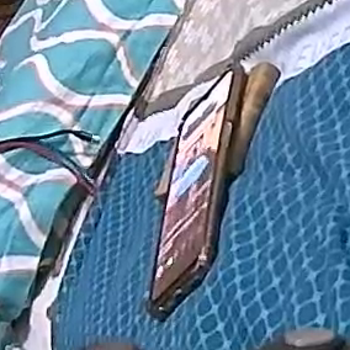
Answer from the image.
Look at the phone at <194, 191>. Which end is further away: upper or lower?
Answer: The upper end.
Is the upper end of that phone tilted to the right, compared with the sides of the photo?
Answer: Yes.
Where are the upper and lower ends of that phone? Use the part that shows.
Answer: <226, 62> and <171, 321>
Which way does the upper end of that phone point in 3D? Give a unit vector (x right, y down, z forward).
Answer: (0.22, -0.80, 0.55)
